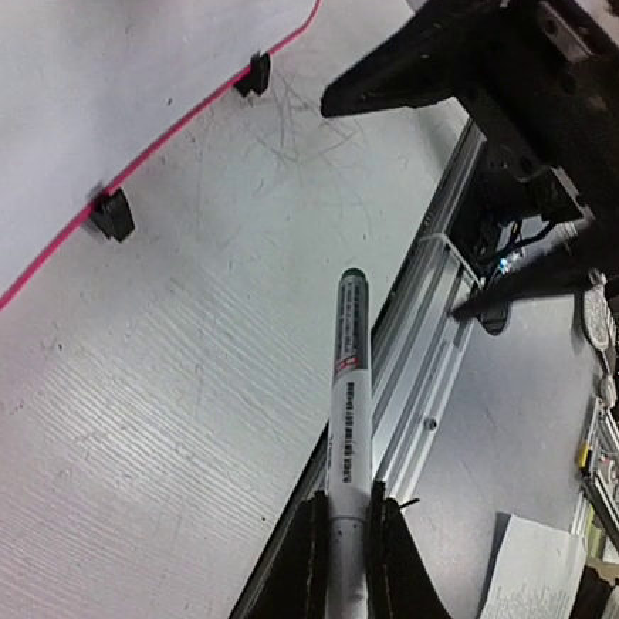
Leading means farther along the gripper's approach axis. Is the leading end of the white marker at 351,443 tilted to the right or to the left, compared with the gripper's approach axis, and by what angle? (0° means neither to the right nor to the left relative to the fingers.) 2° right
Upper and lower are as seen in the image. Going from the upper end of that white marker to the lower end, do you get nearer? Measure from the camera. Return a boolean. true
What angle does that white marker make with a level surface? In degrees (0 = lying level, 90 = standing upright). 28°
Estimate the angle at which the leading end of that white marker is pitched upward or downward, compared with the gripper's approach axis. 7° up
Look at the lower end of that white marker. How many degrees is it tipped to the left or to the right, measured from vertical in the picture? 2° left
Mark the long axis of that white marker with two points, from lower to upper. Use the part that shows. 344,618 and 358,269
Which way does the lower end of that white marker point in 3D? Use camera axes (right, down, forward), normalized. (-0.10, 0.61, -0.79)
